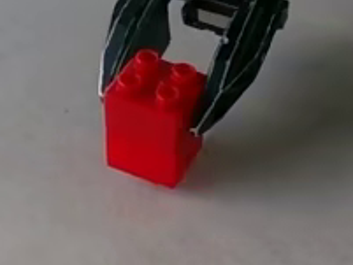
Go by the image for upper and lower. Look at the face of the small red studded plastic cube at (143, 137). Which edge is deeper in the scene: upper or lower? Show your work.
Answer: Normal (right, down, forward): [-0.42, 0.49, -0.77]
Result: lower
